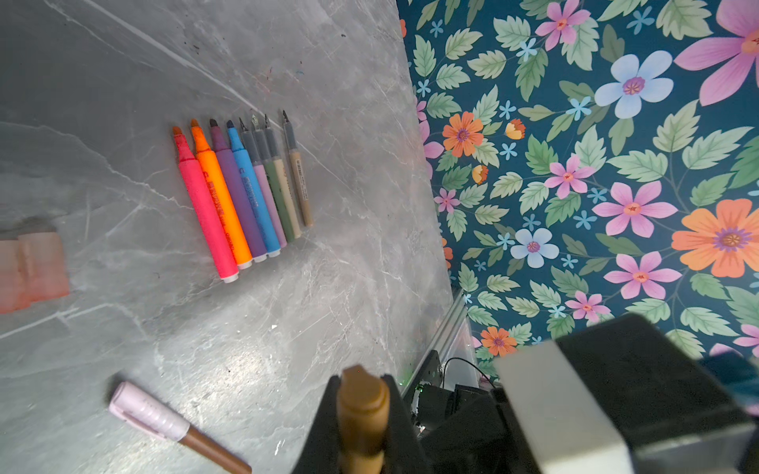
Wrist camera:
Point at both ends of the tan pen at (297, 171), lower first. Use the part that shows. (309, 226) and (285, 110)
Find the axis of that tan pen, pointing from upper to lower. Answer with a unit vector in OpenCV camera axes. (0.19, 0.98, 0.11)
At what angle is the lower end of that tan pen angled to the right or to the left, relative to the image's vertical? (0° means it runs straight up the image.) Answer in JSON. {"direction": "right", "degrees": 12}
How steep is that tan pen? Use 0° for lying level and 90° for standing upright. 1 degree.
